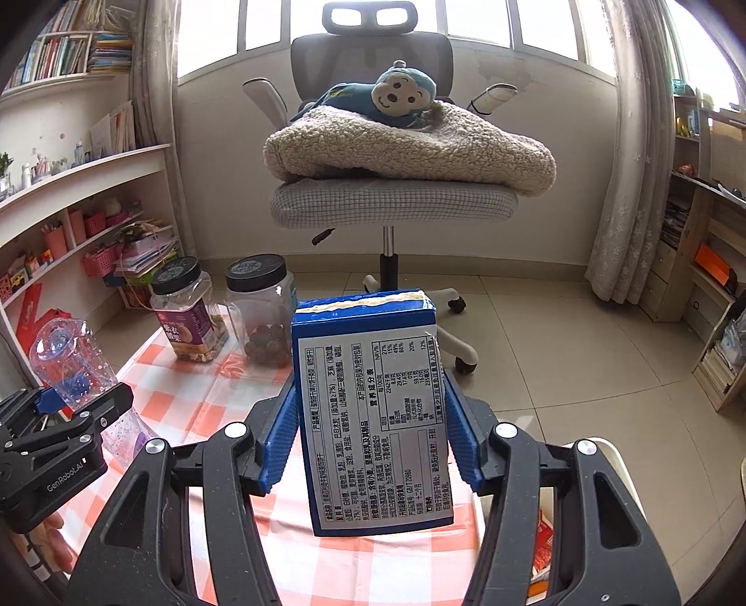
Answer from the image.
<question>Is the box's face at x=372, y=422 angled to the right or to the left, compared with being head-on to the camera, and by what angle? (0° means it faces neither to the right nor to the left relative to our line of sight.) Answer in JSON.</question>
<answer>{"direction": "right", "degrees": 1}</answer>
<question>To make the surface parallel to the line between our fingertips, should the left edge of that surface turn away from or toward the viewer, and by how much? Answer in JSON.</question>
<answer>{"turn": "away", "degrees": 1}</answer>
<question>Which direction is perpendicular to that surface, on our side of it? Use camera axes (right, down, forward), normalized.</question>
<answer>(0.02, -0.29, -0.96)</answer>
